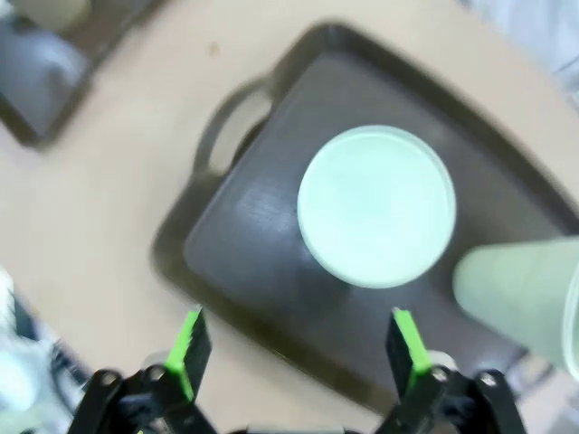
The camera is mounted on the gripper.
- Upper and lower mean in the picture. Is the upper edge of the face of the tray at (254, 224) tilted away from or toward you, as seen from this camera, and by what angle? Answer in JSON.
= {"direction": "away", "degrees": 1}
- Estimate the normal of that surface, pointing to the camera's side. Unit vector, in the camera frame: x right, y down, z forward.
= (-0.02, -0.04, -1.00)
